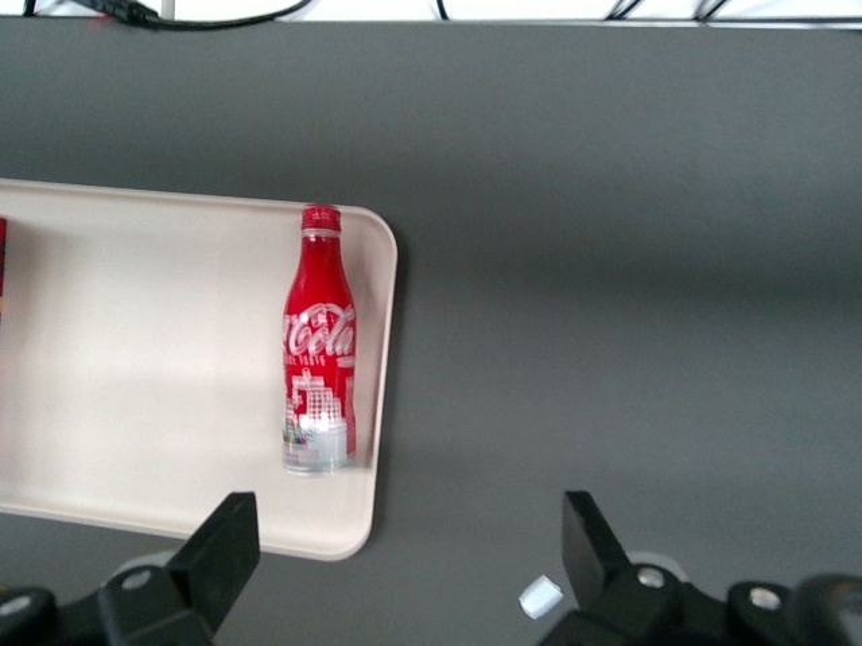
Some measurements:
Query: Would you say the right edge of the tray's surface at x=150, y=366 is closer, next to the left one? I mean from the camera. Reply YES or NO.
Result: YES
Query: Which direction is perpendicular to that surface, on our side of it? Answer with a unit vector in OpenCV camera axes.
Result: (-0.09, -0.02, -1.00)
